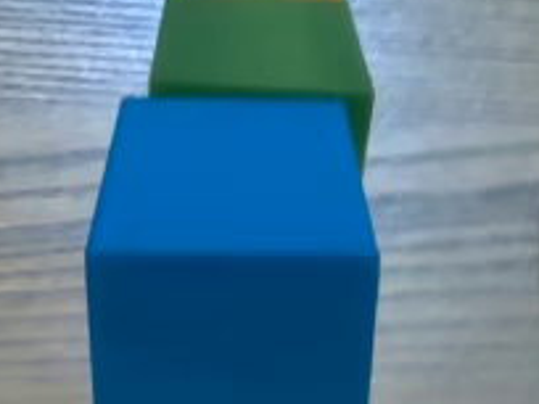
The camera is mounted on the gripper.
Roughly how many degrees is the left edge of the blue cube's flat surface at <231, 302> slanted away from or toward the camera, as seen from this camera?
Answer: 0 deg.
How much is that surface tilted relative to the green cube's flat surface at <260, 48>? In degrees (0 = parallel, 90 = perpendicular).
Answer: 82 deg.
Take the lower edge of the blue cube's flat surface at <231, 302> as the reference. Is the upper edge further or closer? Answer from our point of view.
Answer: Closer.
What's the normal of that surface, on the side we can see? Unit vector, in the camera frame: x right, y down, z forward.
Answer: [0.04, 0.52, -0.85]
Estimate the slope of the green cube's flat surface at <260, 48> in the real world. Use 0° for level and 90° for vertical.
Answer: 86 deg.
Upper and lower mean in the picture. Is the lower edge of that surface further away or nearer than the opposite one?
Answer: Nearer.
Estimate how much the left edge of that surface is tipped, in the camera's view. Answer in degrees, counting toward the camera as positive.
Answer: 2
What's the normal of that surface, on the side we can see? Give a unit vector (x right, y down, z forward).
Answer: [0.03, -0.77, -0.64]
